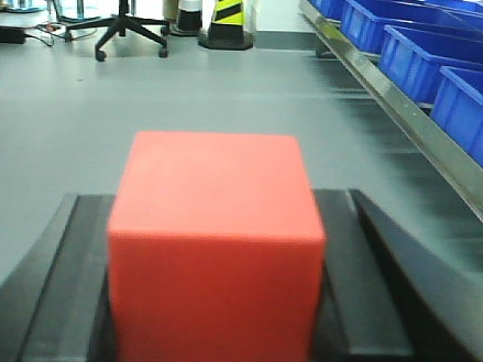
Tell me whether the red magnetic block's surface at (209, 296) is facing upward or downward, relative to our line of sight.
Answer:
Downward.
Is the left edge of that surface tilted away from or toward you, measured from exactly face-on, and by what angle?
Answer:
2° toward me.
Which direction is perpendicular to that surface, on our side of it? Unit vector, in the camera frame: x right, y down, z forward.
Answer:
x=0.08, y=0.52, z=-0.85
